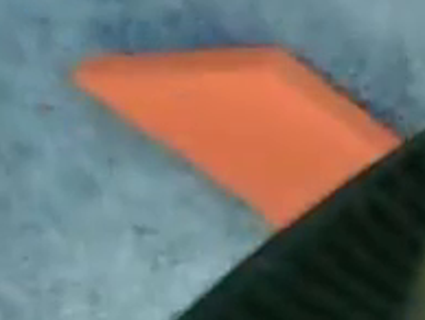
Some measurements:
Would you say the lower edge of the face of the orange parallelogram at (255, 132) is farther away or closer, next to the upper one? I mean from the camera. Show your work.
Normal (right, down, forward): (-0.29, 0.54, -0.79)
Result: Farther away
